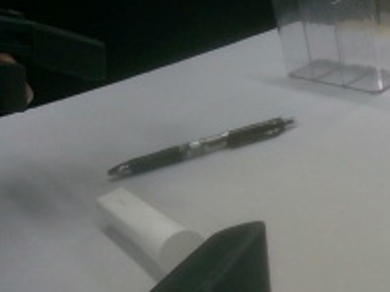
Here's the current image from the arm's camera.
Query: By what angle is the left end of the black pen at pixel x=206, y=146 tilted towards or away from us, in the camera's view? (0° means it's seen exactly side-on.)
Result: 1° towards us
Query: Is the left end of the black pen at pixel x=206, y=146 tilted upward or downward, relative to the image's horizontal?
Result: downward
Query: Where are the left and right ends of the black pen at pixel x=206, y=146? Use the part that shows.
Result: x=107, y=174 and x=294, y=121
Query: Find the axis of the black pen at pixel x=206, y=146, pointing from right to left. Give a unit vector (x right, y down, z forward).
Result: (-0.95, 0.31, 0.01)
